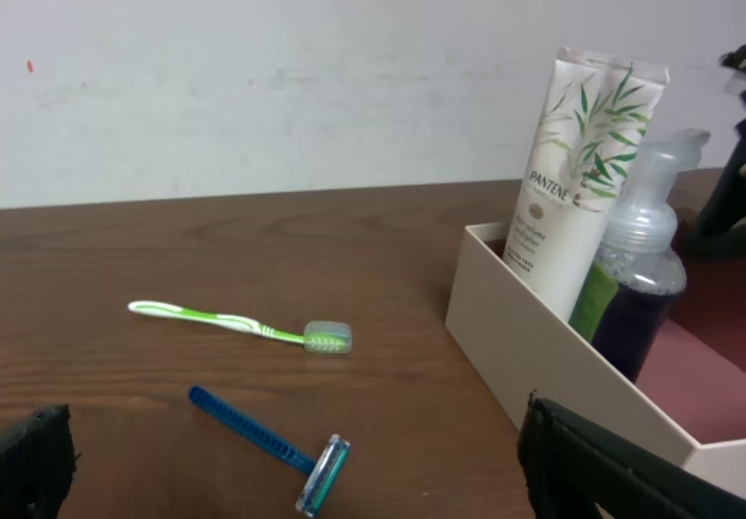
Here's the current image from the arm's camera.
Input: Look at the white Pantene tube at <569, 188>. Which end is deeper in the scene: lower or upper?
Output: Lower
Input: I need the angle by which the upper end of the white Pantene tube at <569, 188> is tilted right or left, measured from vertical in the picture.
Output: 17° right
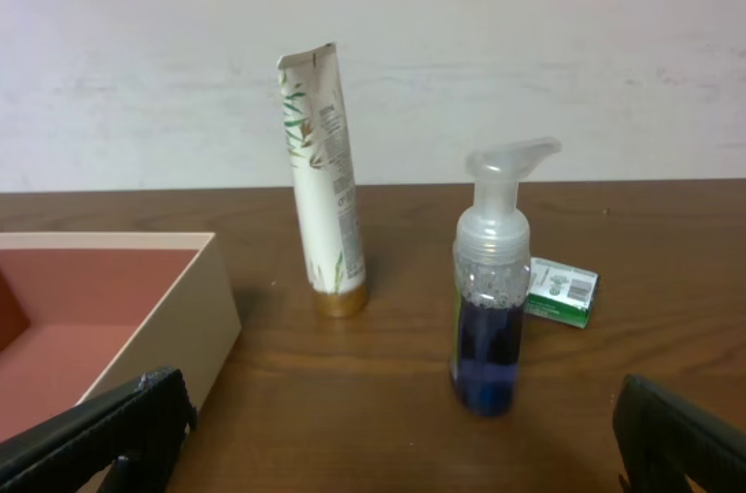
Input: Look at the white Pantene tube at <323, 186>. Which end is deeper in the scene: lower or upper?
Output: Lower
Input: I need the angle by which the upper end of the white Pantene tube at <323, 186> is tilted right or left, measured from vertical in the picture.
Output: 7° left
